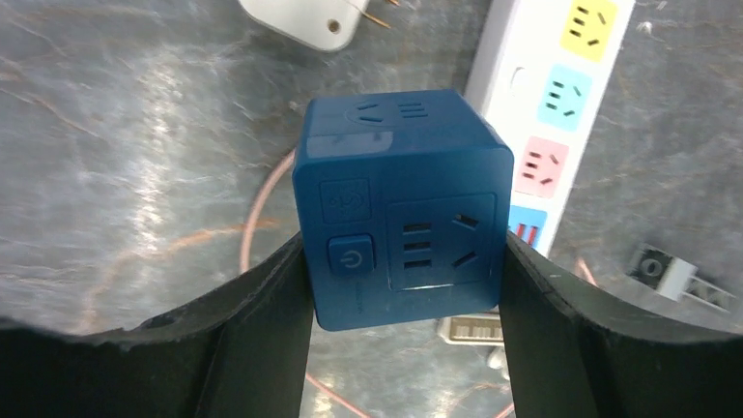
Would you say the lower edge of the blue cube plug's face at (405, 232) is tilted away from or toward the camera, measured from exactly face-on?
Away.

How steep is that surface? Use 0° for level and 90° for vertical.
14 degrees.

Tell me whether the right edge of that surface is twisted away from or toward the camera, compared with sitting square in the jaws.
Away.

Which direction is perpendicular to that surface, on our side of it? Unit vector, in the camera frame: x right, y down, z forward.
x=0.06, y=0.44, z=-0.90

